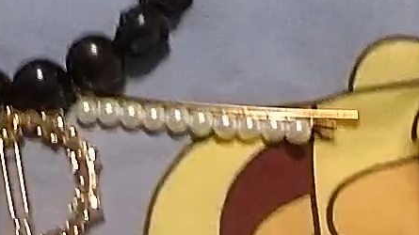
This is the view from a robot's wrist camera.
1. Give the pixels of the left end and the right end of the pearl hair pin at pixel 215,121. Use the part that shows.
73,107 and 357,126
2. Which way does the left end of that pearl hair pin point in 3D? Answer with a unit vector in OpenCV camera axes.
x=-0.99, y=-0.07, z=0.09
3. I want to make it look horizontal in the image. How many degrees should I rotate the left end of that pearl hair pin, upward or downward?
turn it 4 degrees downward
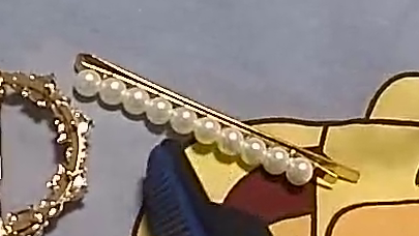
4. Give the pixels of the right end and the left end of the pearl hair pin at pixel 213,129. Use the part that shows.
353,189 and 72,68
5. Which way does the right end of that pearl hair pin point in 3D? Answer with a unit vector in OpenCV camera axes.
x=0.92, y=0.40, z=0.02
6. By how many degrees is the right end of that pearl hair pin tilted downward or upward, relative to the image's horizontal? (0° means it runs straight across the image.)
23 degrees downward
